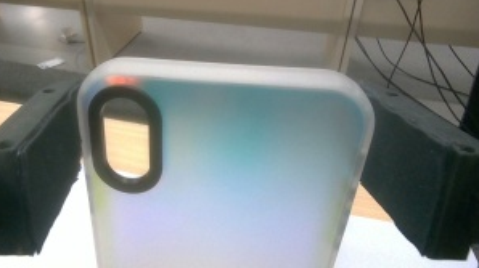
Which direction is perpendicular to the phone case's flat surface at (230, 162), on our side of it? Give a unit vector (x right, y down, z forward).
[0.07, 0.50, -0.86]
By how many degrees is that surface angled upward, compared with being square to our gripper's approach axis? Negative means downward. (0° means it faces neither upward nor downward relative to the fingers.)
-3
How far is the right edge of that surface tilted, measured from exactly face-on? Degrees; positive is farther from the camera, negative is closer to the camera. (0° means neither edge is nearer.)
3
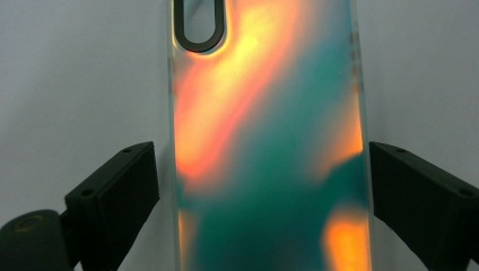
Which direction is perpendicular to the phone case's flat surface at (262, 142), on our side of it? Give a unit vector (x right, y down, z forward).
[-0.03, -0.07, -1.00]
